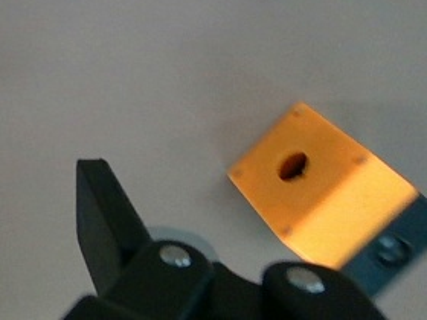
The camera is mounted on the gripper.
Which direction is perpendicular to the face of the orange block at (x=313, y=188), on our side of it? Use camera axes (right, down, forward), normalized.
x=-0.65, y=-0.50, z=-0.57

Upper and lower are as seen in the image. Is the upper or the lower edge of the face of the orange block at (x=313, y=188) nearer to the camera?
The lower edge.

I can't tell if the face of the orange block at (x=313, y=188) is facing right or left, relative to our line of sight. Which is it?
Left.

